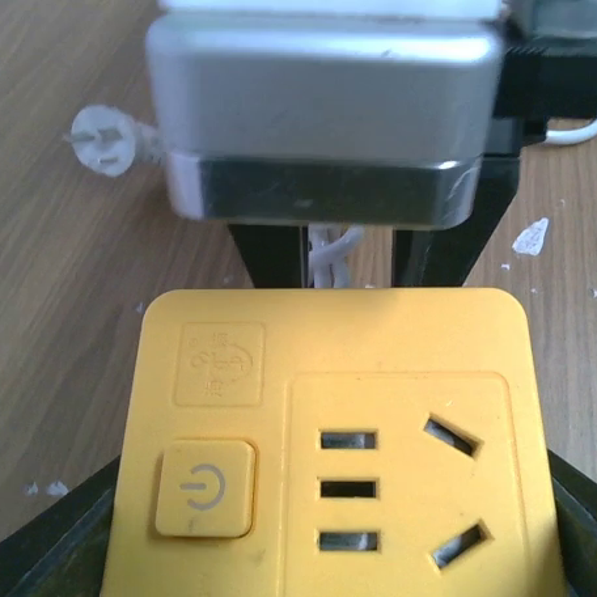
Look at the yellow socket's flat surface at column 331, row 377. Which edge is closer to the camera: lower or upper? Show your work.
Normal (right, down, forward): (-0.09, -0.36, -0.93)
Result: Lower

